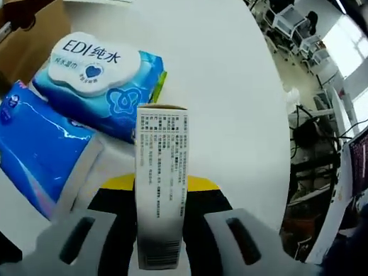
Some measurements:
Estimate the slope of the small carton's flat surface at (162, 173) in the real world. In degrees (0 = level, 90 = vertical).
14°
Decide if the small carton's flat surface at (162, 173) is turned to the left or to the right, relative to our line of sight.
right
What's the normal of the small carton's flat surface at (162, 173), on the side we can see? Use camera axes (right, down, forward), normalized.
[0.30, 0.01, -0.95]
